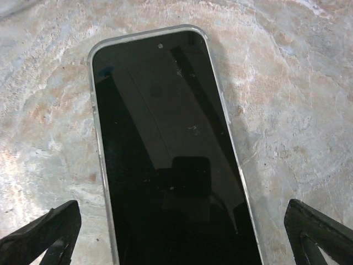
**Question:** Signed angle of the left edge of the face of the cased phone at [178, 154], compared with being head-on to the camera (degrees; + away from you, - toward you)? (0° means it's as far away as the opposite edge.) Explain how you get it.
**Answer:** Normal (right, down, forward): [-0.02, -0.21, -0.98]
Result: 1

